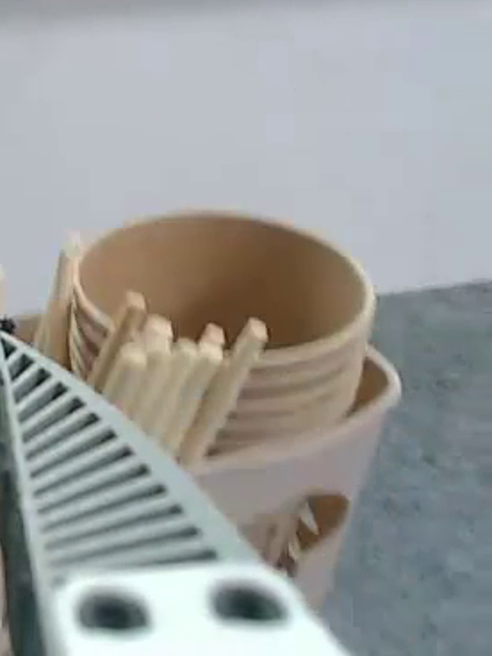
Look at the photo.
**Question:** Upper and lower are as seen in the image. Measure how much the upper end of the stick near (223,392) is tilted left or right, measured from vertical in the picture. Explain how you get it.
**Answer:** Ends: upper (261,322); lower (186,463)
Result: 28° right

